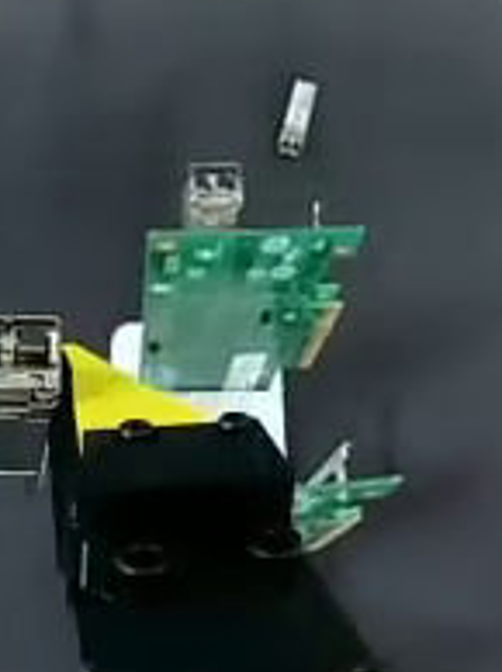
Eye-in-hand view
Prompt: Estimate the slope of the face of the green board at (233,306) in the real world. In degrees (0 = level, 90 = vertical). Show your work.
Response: Normal (right, down, forward): x=0.09, y=0.89, z=-0.44
Up: x=0.14, y=-0.44, z=-0.89
Result: 89°

